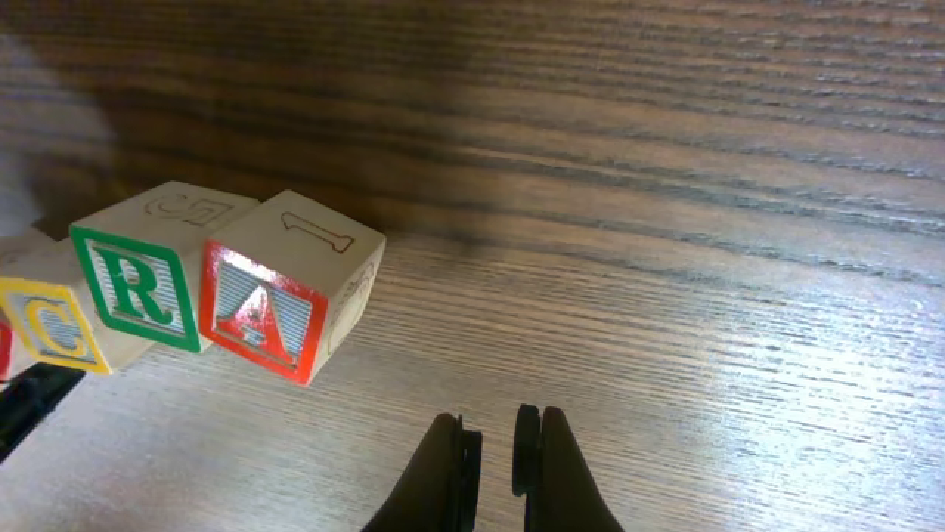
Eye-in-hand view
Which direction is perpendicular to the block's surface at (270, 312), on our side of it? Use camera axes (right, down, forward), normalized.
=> x=-0.24, y=0.46, z=-0.85
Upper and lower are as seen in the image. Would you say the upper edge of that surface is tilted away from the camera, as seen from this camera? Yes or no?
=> No.
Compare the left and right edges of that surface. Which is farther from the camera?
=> Left.
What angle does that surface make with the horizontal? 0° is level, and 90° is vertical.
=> 1°.
